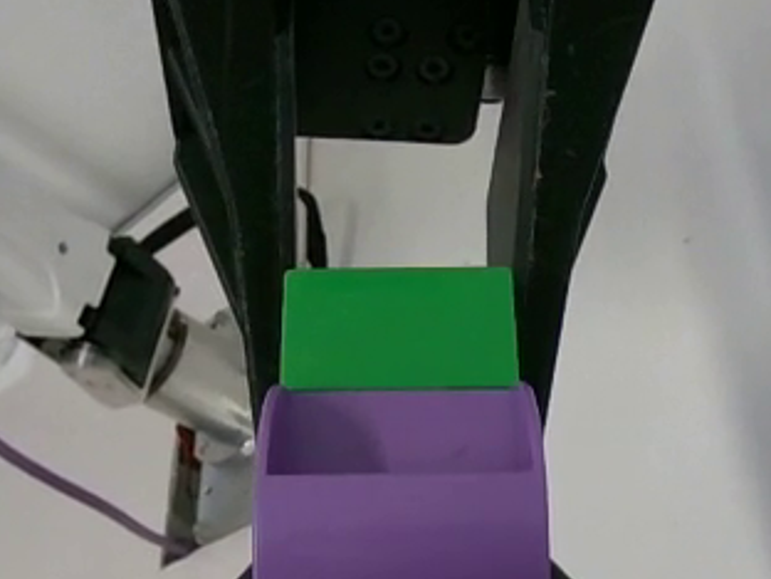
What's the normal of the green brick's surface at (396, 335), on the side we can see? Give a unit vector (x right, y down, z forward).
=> [-0.01, -0.53, -0.85]
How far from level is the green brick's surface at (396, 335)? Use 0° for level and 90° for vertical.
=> 42°
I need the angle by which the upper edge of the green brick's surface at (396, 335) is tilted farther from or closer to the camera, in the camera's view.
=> 29° farther
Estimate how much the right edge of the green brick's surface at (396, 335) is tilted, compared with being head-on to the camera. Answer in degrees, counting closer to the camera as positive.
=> 0
